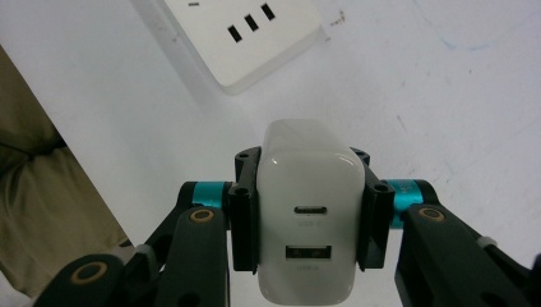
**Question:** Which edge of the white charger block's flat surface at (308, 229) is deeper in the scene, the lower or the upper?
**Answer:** lower

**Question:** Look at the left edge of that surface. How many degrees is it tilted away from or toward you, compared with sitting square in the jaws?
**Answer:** away by 1°

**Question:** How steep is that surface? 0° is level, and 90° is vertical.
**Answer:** 15°

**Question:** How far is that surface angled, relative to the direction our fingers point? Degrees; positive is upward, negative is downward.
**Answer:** 3

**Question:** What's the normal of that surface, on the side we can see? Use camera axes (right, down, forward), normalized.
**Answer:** [-0.02, 0.26, -0.97]

